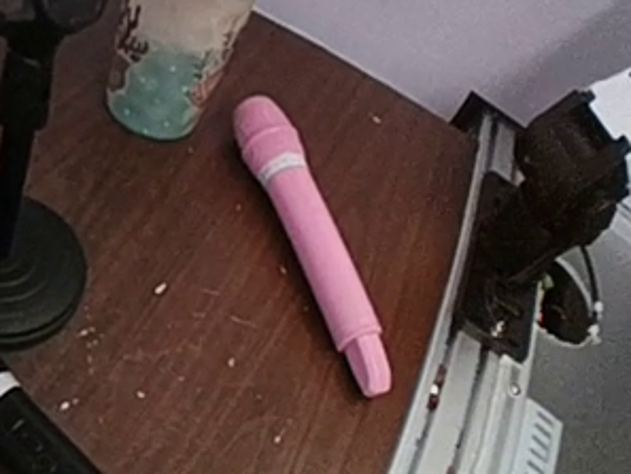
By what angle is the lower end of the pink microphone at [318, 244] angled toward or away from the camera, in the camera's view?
Toward the camera by 25°.
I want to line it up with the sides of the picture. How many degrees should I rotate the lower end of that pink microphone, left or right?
Turn it left by 25°.
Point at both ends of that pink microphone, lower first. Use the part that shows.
[382, 393] and [245, 99]
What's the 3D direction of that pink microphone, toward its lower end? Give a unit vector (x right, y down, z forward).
x=0.40, y=0.82, z=-0.41
